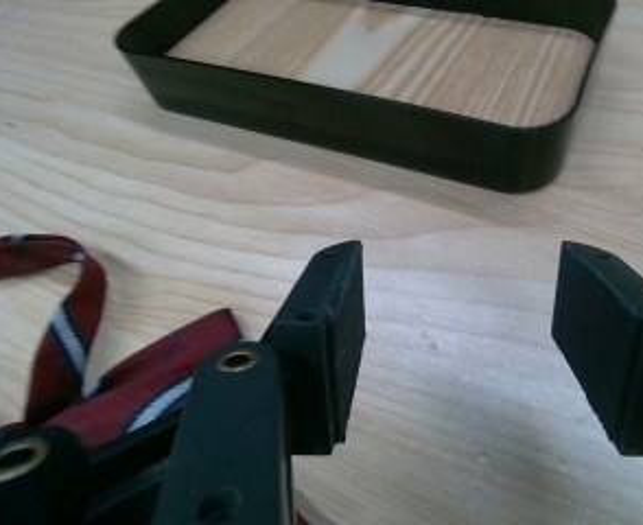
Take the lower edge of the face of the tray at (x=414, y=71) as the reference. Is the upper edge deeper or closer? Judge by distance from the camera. Deeper.
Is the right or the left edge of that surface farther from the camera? The left edge.
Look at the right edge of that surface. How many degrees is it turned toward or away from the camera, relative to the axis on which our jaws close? Toward the camera by 6°.
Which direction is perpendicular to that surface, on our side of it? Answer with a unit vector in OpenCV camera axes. [-0.26, -0.56, -0.79]
